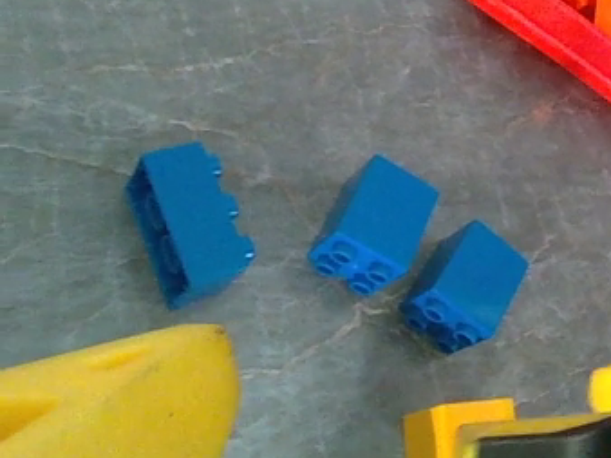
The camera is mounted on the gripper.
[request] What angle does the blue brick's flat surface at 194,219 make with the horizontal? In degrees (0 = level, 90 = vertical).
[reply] 0 degrees
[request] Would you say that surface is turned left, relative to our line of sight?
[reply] no
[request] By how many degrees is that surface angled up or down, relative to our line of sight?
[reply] 18 degrees up
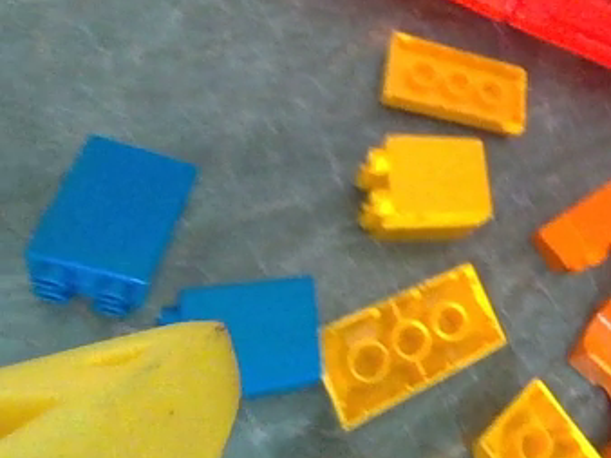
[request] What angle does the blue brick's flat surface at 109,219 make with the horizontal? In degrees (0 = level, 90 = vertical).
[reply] 1 degree
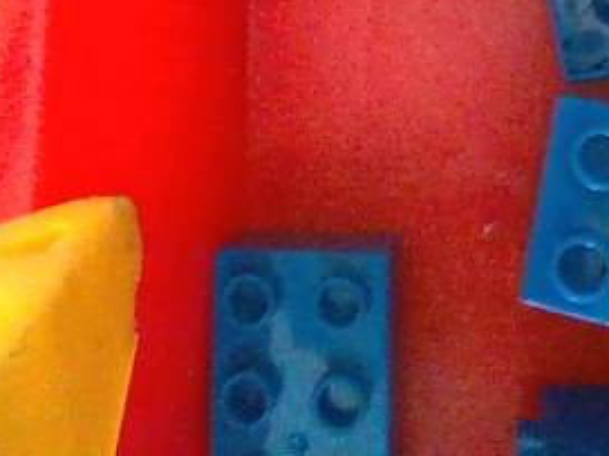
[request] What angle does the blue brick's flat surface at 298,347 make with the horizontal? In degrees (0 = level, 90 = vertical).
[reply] 3 degrees
